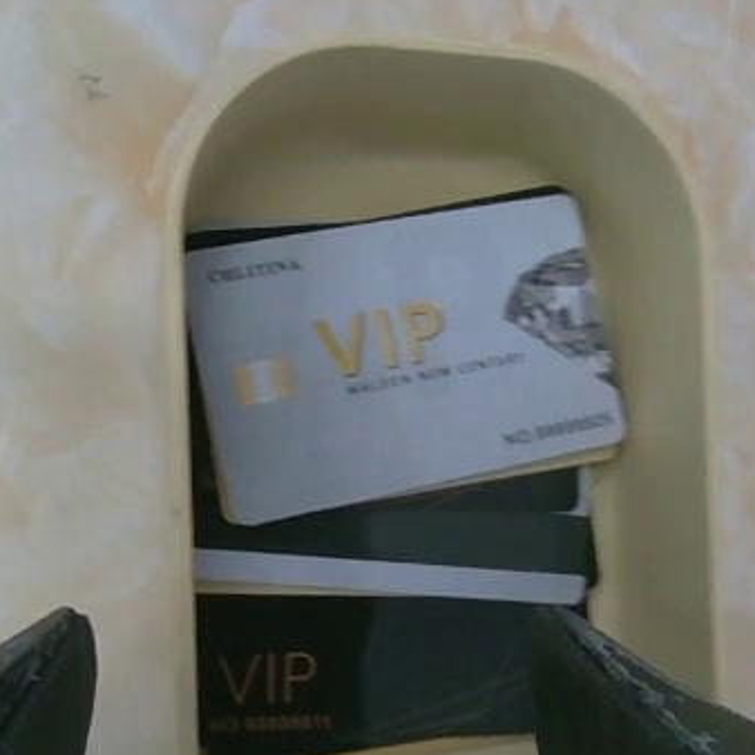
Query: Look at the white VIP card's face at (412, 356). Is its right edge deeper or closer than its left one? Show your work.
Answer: Normal (right, down, forward): [0.22, -0.18, -0.96]
Result: deeper
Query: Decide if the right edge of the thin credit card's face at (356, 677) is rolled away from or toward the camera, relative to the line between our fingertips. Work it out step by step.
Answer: Normal (right, down, forward): [0.22, -0.03, -0.98]
Line between the fingertips: [1.00, 0.01, 0.05]
Result: away from the camera
